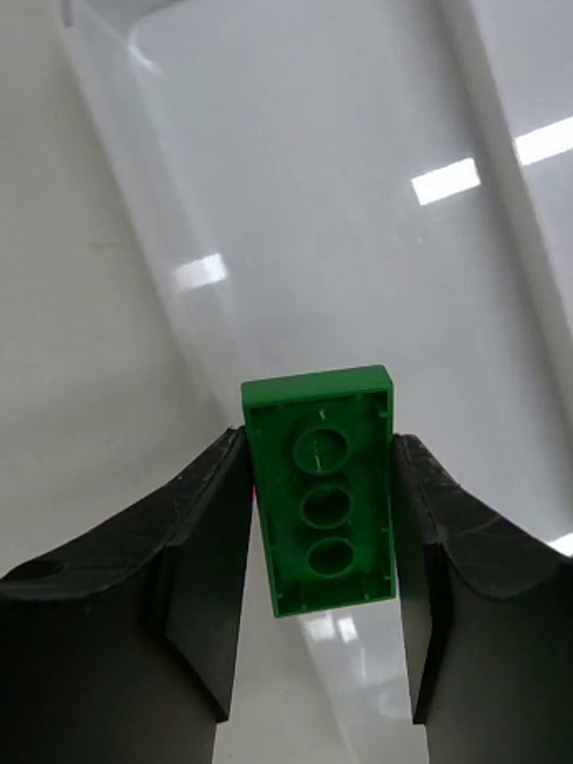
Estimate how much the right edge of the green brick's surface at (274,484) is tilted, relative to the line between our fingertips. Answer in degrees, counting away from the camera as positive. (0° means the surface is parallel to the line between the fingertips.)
7

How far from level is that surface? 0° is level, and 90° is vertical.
21 degrees

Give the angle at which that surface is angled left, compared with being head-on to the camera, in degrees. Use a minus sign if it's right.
-2

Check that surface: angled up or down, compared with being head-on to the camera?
down

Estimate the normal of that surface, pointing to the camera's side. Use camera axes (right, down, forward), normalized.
[0.04, 0.46, -0.89]

